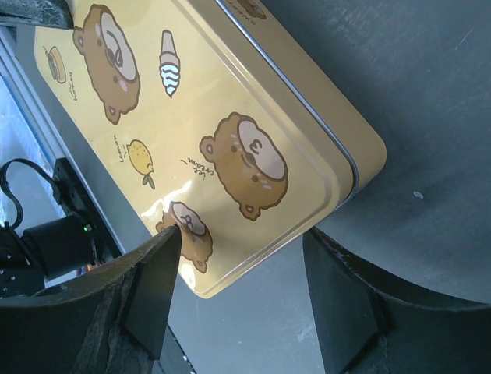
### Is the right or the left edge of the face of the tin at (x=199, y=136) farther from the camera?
left

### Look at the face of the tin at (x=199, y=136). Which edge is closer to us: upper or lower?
upper

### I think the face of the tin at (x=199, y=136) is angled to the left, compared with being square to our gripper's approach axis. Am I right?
yep

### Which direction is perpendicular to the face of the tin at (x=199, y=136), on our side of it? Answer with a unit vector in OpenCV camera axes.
x=-0.61, y=0.30, z=-0.73

